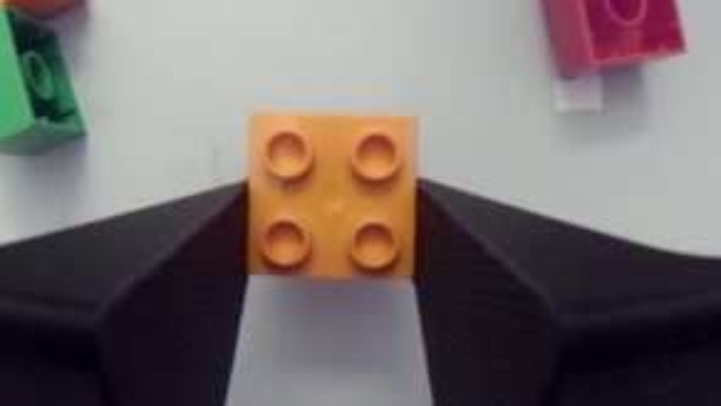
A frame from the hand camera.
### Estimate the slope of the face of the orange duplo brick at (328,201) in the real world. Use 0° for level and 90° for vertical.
3 degrees.

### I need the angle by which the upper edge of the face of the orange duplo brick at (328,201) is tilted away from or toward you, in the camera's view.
6 degrees toward.

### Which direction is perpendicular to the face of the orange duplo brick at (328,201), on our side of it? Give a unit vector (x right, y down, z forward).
[0.04, 0.10, -0.99]

